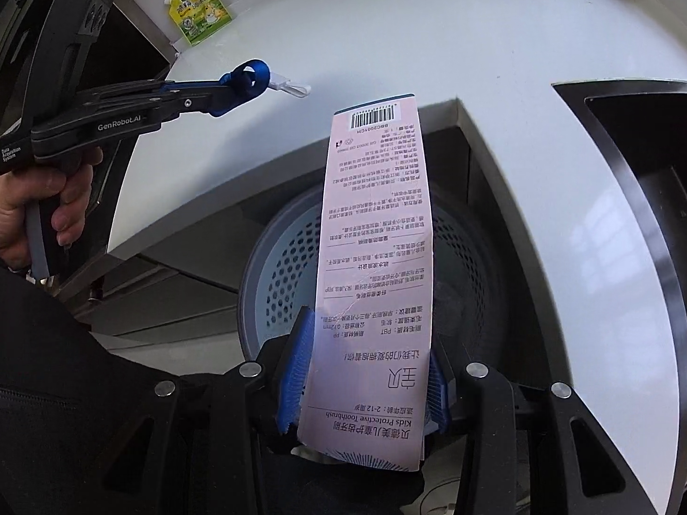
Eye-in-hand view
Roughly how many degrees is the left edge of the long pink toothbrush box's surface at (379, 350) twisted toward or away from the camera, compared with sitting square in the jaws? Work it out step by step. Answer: Normal (right, down, forward): [-0.47, -0.41, -0.78]
Line between the fingertips: [1.00, 0.00, -0.06]
Result: 25 degrees away from the camera
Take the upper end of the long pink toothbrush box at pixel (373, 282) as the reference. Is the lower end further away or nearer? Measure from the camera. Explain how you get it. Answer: Ends: lower (364, 470); upper (379, 94)
Axis, upper to lower (right, down, forward): [-0.08, 0.92, -0.39]
Result: nearer
